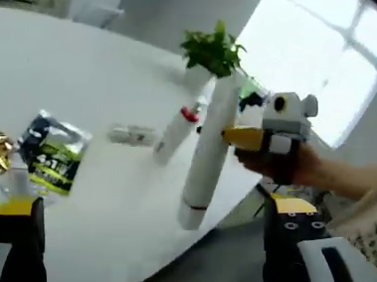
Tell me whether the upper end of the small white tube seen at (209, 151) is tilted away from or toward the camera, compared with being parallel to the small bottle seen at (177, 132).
Away
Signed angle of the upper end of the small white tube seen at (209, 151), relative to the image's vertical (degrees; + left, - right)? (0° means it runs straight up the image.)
-17
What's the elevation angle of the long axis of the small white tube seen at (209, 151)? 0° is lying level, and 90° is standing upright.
62 deg
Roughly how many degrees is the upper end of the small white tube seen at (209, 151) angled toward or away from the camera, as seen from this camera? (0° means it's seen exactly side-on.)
Toward by 12 deg
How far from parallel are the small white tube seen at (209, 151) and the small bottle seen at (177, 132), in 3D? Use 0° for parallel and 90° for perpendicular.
26 deg
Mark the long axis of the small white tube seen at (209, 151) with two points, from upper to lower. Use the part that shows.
(229, 72) and (183, 228)
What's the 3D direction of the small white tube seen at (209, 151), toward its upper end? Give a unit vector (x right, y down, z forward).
[0.26, -0.95, -0.16]
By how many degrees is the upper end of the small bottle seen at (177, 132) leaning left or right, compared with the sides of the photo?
Right by 35 deg
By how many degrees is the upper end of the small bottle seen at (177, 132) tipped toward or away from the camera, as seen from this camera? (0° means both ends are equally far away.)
Toward by 25 deg
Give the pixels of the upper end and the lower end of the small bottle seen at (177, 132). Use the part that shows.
(197, 102) and (156, 161)
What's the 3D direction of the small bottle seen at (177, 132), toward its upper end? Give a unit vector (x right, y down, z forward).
[0.55, -0.73, -0.41]
